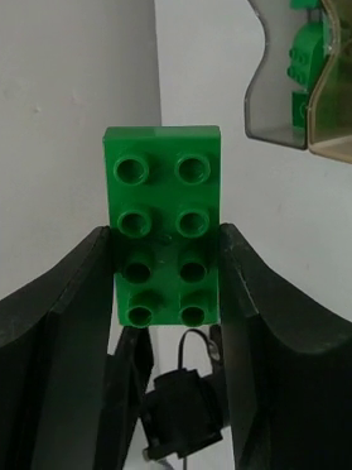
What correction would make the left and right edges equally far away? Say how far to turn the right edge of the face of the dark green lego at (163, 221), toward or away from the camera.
Turn it away from the camera by 2°.

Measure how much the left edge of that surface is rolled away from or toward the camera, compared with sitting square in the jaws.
0°.

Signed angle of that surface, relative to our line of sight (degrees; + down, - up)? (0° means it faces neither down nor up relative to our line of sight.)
26

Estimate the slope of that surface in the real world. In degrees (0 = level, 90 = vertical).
63°.

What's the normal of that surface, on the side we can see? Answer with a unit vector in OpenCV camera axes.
[-0.02, 0.46, -0.89]

